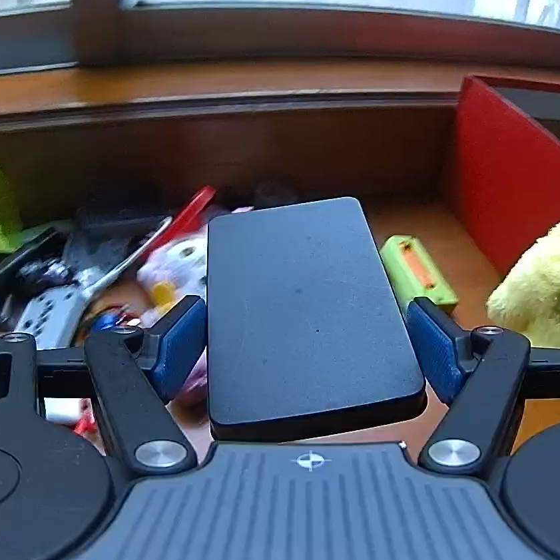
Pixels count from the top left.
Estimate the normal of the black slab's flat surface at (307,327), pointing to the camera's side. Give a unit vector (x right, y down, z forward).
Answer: (-0.10, -0.70, -0.71)
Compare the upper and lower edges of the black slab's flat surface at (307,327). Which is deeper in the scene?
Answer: Upper.
